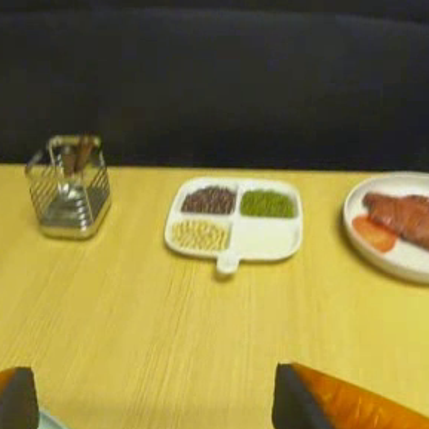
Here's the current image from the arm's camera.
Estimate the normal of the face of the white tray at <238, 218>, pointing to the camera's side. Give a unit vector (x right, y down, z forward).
(-0.03, -0.77, -0.63)
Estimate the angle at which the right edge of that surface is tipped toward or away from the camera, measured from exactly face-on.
0°
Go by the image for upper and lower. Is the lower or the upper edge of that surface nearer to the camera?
The lower edge
